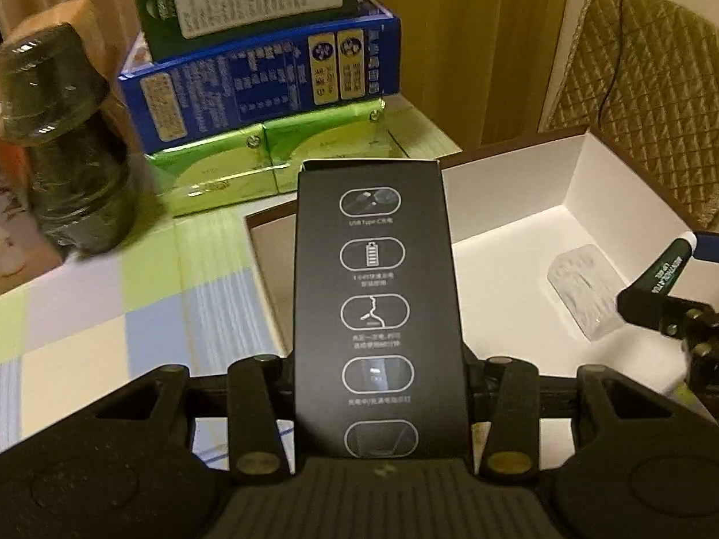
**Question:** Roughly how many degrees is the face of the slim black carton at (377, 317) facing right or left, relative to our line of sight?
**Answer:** 1 degree left.

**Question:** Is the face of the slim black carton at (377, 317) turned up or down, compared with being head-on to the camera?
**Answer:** Up.

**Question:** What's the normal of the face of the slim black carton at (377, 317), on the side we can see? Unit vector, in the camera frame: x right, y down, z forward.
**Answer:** (-0.06, -0.36, -0.93)

